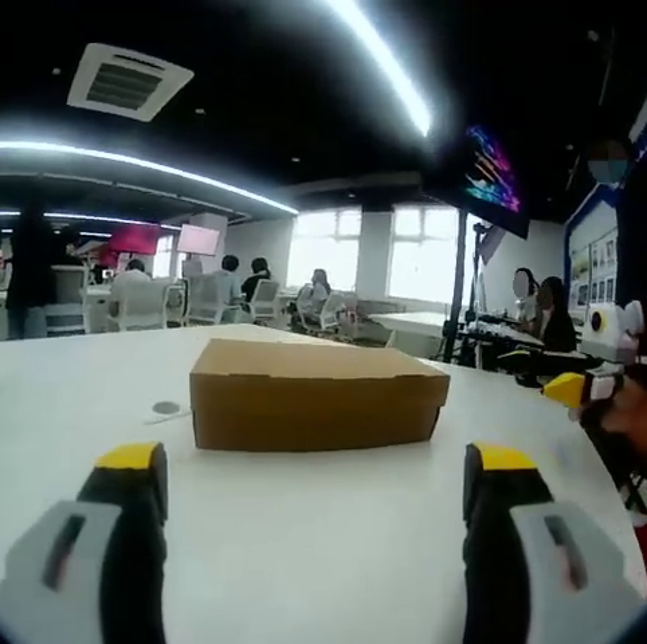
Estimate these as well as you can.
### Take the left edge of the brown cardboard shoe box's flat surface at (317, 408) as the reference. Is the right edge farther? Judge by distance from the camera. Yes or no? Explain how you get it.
Normal (right, down, forward): [0.23, 0.22, -0.95]
Result: yes

